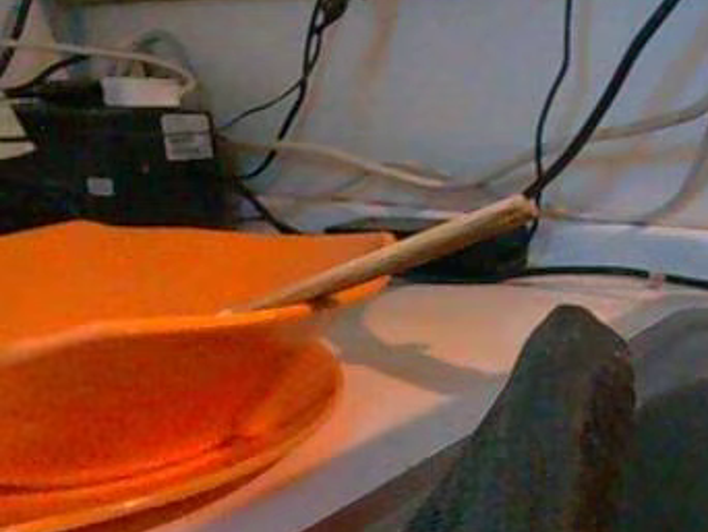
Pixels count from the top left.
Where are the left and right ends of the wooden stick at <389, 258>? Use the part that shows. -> <230, 319> and <534, 203>
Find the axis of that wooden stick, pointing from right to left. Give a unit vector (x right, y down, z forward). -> x=-0.74, y=0.30, z=0.60
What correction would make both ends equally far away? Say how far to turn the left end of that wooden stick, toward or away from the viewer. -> Turn it toward the viewer by 36°.
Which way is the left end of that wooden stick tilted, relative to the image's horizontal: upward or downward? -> Down.
